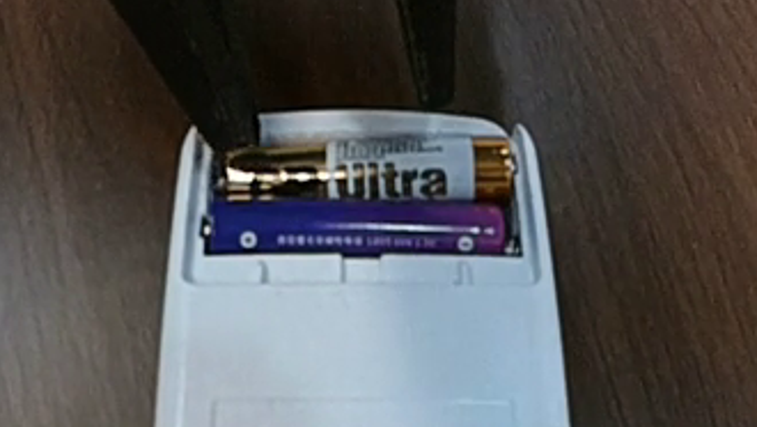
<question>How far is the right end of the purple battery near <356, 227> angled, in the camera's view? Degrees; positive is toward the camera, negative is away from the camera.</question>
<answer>1</answer>
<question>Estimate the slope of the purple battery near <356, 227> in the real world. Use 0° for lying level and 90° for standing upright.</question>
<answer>2°</answer>
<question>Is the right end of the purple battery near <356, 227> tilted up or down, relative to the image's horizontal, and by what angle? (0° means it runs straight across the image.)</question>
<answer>1° down</answer>
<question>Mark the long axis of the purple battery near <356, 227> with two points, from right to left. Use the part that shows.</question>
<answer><506, 231> and <207, 228></answer>
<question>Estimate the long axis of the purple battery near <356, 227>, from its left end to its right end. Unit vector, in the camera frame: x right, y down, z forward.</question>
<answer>(1.00, 0.02, 0.01)</answer>
